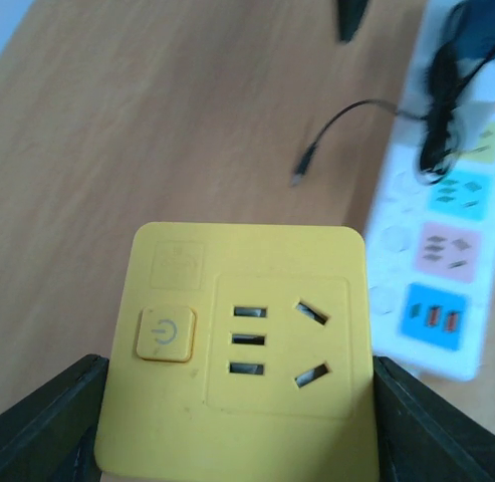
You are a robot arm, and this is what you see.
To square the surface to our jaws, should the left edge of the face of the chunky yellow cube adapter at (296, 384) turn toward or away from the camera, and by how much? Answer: turn it 3 deg toward the camera
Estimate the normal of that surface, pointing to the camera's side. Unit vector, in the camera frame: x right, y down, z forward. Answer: (-0.03, -0.40, -0.92)
